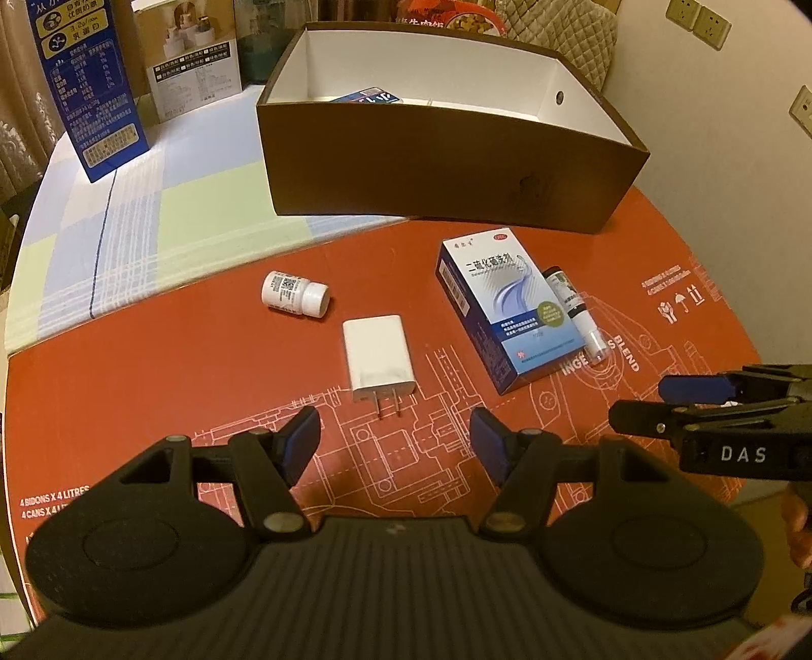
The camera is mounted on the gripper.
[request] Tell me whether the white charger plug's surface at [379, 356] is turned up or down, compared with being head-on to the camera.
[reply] Up
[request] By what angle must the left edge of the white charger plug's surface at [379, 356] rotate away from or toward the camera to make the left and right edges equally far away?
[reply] Turn it 4 degrees away from the camera
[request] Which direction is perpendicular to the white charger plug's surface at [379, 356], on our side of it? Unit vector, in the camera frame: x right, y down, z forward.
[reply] (0.13, -0.47, -0.87)
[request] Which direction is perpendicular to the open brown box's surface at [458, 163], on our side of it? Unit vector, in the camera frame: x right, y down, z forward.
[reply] (0.05, 0.89, -0.45)
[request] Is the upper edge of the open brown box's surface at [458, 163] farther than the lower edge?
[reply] No
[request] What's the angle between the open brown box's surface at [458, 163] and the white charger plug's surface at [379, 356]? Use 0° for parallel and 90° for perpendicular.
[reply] 89 degrees
